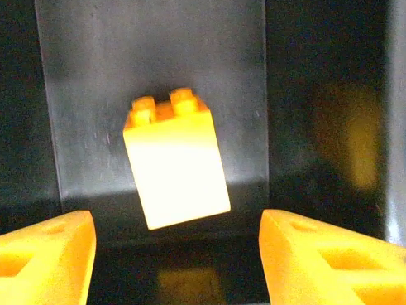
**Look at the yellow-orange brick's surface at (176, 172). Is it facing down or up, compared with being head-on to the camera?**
Down.

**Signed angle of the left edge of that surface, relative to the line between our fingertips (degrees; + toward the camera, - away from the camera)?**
2

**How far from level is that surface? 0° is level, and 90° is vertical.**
1 deg.

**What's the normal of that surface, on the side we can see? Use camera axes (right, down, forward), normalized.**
(0.12, 0.28, -0.95)

